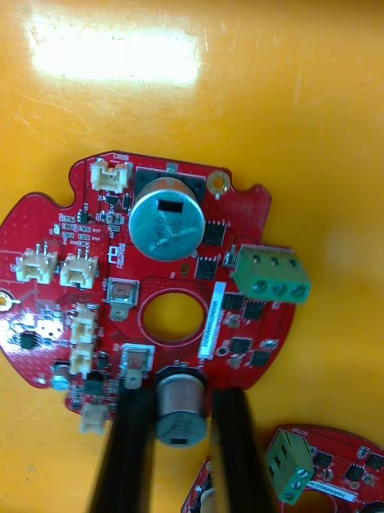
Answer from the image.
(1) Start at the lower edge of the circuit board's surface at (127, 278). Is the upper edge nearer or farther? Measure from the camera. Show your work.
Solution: Normal (right, down, forward): [0.10, 0.41, -0.91]
Result: Nearer
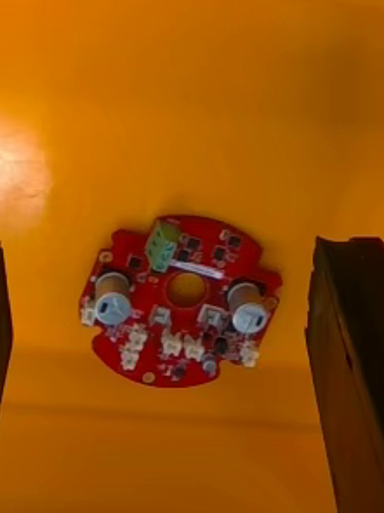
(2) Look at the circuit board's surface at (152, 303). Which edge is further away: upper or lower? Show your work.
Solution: Normal (right, down, forward): [0.14, 0.56, -0.82]
Result: Lower
